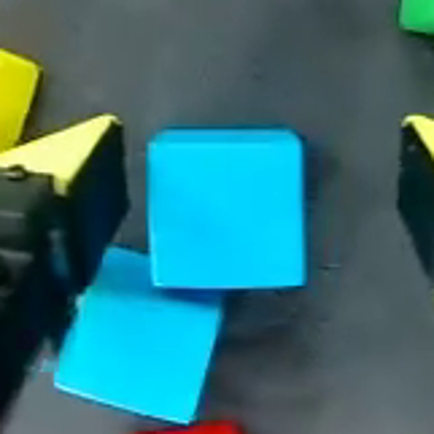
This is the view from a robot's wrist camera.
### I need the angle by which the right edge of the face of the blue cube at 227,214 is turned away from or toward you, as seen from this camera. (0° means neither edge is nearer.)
1 degree toward.

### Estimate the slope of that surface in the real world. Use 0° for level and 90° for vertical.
5 degrees.

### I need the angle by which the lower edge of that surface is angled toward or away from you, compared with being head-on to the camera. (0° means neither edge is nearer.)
10 degrees away.

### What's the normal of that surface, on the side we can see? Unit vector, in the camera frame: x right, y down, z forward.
[-0.03, 0.17, -0.98]

